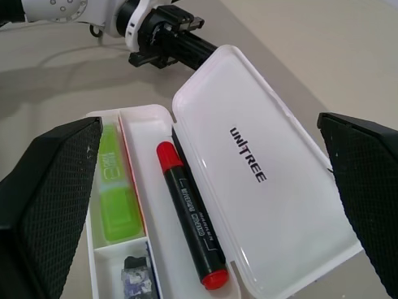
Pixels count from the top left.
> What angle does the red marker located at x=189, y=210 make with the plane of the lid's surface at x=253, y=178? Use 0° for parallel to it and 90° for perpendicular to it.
1 deg
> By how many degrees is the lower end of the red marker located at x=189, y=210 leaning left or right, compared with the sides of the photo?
22 deg right
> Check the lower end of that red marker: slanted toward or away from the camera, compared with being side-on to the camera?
Toward the camera
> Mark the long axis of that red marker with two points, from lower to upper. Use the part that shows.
x=221, y=287 and x=162, y=142
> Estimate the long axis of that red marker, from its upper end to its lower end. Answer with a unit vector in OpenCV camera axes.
(0.36, 0.71, -0.60)
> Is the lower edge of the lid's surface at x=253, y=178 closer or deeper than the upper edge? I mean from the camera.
Closer
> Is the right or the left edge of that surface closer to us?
The right edge
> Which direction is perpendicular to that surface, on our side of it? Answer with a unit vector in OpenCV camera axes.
(-0.68, -0.26, -0.68)
